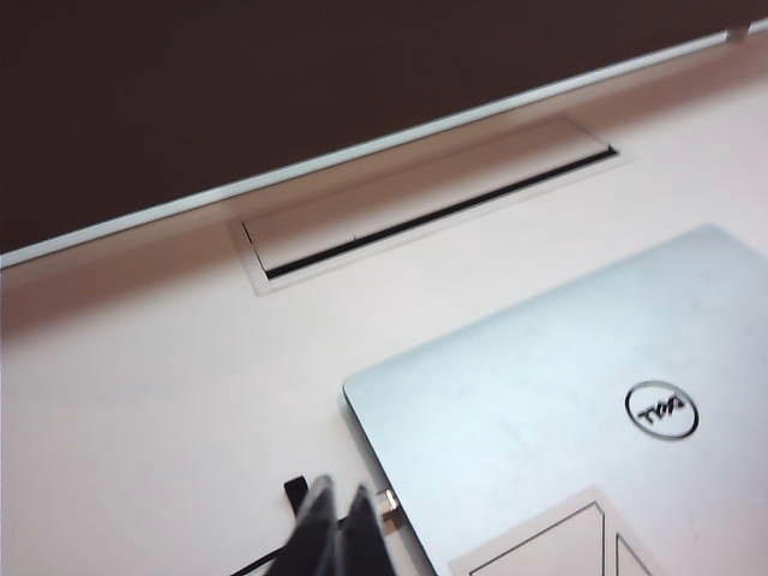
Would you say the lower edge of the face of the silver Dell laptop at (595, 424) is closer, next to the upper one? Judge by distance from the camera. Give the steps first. Normal (right, down, forward): (-0.10, -0.71, -0.69)
Result: Yes.
